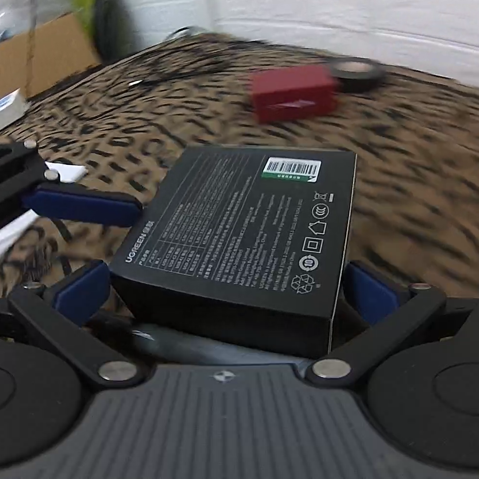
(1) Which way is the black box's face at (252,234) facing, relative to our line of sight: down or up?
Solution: Up
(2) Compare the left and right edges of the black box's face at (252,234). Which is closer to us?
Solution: Right
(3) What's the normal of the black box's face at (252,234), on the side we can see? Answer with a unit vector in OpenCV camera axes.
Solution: x=-0.18, y=-0.56, z=-0.81
